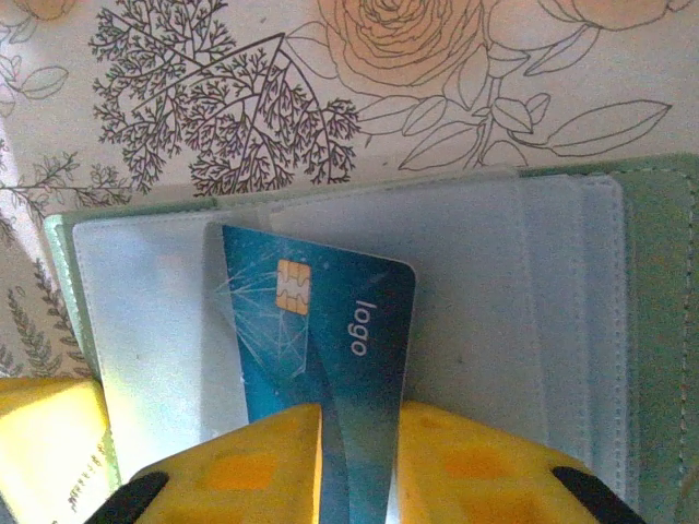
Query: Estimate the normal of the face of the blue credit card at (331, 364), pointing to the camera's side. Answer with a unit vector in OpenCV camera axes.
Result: x=-0.42, y=0.19, z=-0.89
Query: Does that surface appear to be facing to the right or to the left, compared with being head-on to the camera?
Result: left
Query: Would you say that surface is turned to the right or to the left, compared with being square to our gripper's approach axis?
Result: left
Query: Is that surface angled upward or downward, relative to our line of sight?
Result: down
